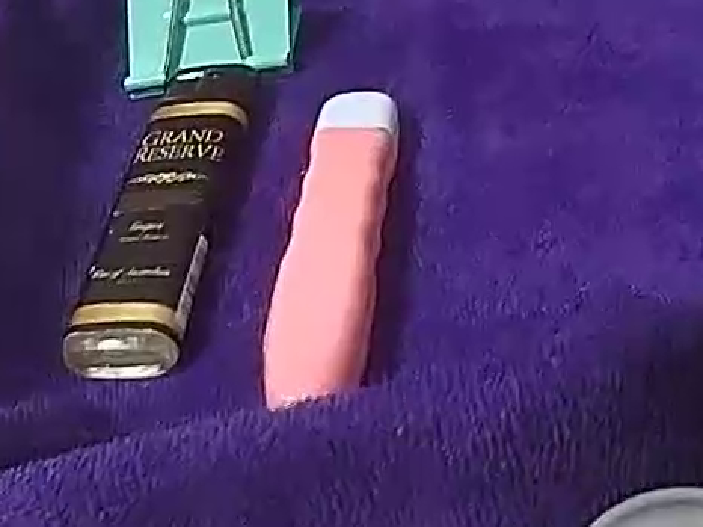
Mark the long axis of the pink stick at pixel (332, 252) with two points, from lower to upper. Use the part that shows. (307, 416) and (366, 89)
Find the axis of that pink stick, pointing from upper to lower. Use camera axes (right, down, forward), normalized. (-0.11, 0.73, -0.68)
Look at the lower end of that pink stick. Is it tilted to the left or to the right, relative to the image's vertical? Left.
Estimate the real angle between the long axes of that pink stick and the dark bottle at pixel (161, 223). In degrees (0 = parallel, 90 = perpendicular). 1 deg.
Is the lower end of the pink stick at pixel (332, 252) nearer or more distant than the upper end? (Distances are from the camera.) Nearer.
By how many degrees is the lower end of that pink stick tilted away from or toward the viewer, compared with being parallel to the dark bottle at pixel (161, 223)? Toward by 1 deg.
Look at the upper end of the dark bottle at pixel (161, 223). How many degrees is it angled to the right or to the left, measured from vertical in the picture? Right by 20 deg.
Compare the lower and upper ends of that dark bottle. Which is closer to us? Lower.
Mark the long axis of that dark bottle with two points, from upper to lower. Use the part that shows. (226, 64) and (109, 387)
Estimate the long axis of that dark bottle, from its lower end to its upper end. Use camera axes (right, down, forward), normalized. (0.12, -0.73, 0.67)
